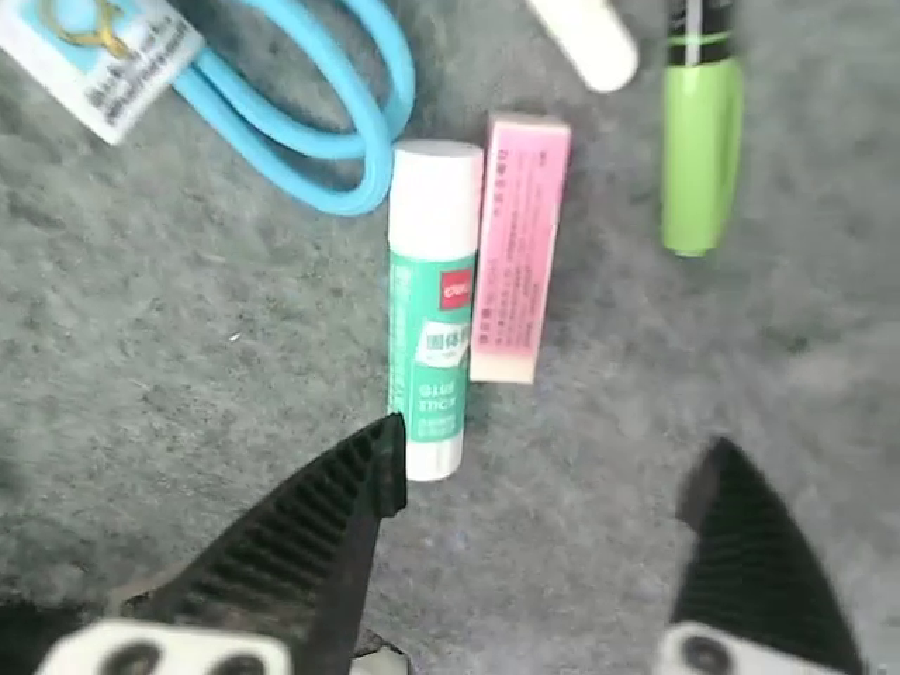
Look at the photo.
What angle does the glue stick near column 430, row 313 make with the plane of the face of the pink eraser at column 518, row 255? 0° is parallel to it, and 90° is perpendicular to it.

2 deg

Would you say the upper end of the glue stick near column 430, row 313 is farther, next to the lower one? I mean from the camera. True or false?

false

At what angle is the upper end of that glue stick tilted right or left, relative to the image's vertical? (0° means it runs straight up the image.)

right by 2 deg

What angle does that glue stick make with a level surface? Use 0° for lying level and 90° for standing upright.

4 deg

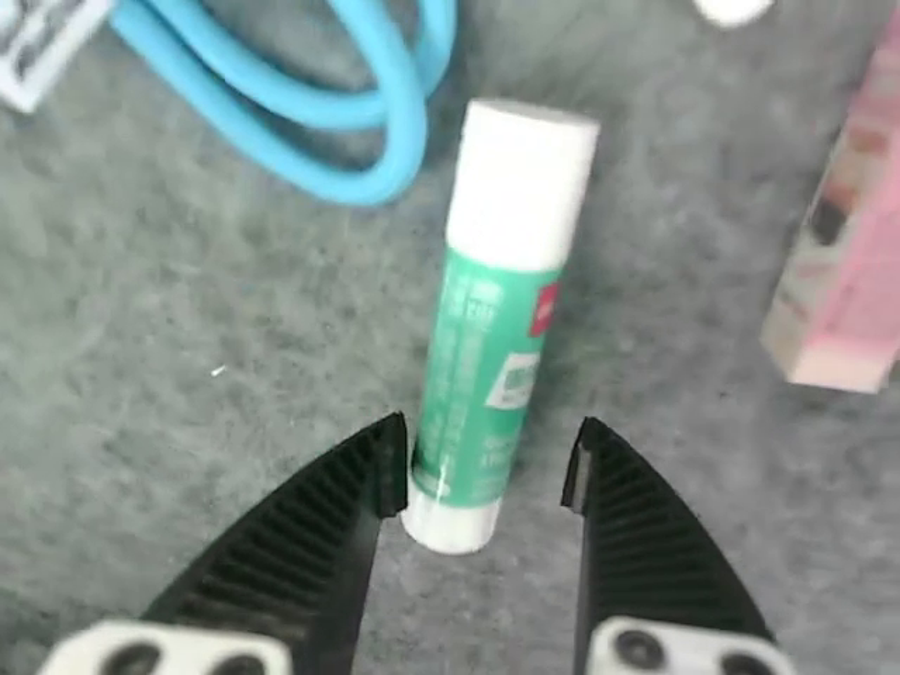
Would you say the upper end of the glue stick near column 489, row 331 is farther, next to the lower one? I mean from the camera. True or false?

false

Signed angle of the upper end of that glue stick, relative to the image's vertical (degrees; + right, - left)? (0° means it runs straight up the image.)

12

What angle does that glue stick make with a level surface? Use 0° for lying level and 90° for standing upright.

2 deg

